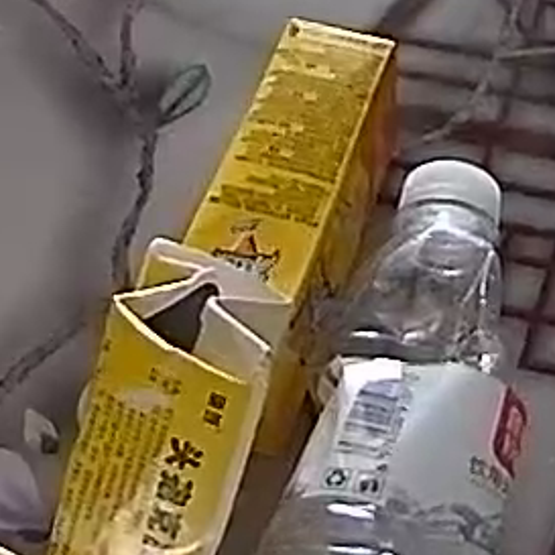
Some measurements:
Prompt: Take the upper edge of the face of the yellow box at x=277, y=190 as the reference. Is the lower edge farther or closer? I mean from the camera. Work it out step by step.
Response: Normal (right, down, forward): (-0.06, -0.47, -0.88)
Result: Closer.

